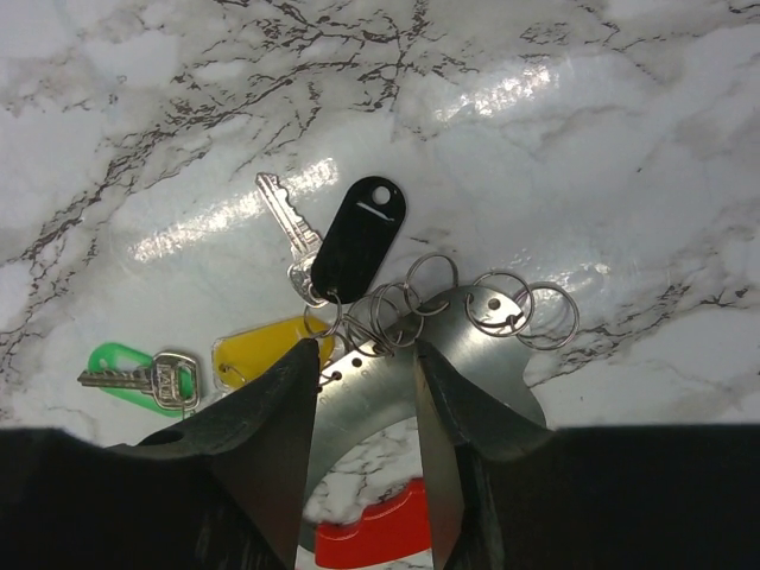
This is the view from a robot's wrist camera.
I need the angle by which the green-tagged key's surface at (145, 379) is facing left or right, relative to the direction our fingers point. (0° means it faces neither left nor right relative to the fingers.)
10 degrees left.
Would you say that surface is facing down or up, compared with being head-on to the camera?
Down.
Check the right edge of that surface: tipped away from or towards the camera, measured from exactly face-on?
Towards.
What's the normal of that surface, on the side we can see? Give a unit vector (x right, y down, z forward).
x=-0.15, y=0.24, z=-0.96
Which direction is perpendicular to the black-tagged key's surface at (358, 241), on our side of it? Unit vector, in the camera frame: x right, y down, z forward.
x=-0.14, y=0.23, z=-0.96
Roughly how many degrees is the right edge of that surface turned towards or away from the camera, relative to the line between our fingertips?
8 degrees towards.
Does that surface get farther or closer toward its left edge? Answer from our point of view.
Farther.
